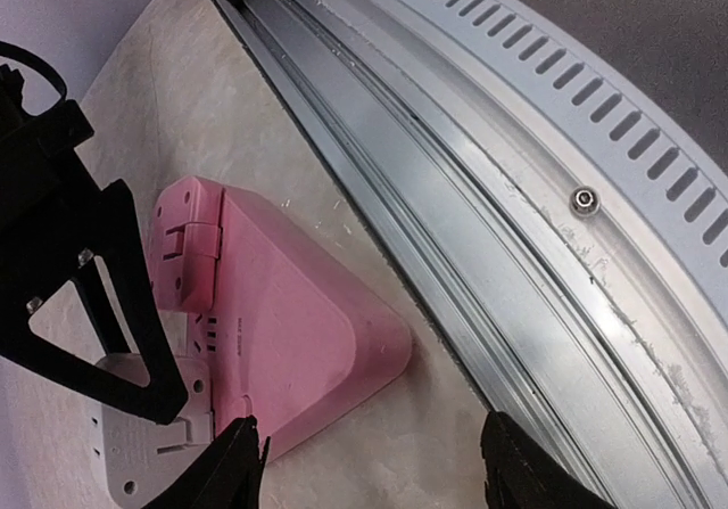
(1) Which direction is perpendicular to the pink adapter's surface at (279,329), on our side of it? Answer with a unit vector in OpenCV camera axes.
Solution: [-0.58, -0.14, -0.80]
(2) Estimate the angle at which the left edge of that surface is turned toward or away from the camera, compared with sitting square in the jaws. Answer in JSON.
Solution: {"direction": "away", "degrees": 35}
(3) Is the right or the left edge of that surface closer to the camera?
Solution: right
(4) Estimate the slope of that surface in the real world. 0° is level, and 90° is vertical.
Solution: 7°
